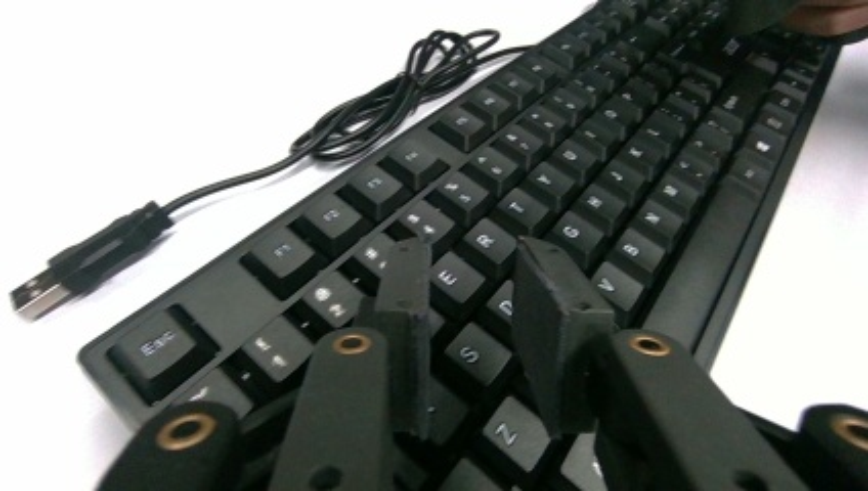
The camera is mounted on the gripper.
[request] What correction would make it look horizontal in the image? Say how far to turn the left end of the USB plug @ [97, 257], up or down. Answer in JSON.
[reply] {"turn": "up", "degrees": 35}
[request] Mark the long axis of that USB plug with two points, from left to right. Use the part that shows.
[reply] [18, 312] and [163, 210]
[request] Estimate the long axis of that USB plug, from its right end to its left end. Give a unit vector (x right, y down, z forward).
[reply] [-0.61, 0.66, -0.44]
